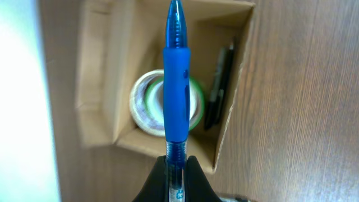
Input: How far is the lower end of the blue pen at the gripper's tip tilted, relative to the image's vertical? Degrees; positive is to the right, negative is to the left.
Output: 0
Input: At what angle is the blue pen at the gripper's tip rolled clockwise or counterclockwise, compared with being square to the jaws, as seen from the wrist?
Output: 0°
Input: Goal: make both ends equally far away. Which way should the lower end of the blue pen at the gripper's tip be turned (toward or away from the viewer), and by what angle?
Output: turn it toward the viewer by 14°
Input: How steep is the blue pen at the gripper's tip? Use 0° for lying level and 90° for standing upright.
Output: 0°
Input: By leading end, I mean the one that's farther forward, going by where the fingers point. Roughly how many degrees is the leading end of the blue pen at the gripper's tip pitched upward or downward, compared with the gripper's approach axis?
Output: up by 75°
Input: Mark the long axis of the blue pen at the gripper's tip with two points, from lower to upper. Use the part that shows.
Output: (x=176, y=201) and (x=177, y=0)
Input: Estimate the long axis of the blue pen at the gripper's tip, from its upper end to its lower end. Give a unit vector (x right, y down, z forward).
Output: x=-0.01, y=0.98, z=0.19
